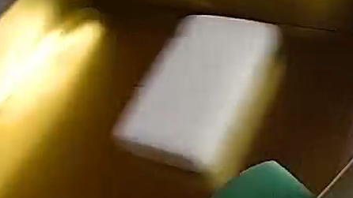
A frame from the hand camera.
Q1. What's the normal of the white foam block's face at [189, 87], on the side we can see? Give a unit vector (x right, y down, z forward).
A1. (-0.31, -0.60, -0.74)

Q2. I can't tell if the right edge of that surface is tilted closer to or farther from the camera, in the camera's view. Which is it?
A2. Closer to the camera

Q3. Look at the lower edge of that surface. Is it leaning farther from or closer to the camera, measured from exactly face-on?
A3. Closer to the camera

